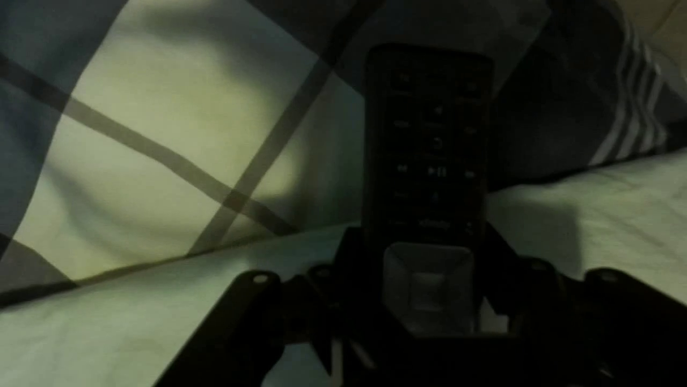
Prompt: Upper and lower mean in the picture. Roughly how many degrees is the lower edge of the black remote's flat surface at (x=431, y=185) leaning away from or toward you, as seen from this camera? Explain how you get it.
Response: Normal (right, down, forward): x=0.01, y=-0.06, z=-1.00
Result: 5° toward

